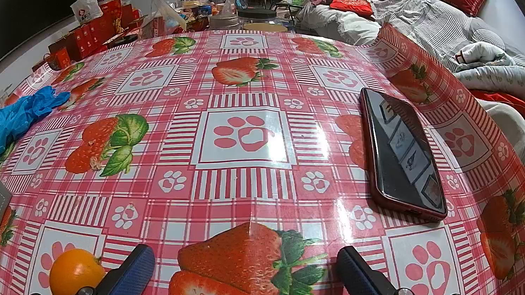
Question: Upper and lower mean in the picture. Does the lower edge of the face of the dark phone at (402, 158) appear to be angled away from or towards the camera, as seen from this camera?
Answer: towards

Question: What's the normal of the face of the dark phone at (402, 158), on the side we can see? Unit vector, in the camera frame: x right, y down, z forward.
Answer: (0.05, -0.70, -0.71)

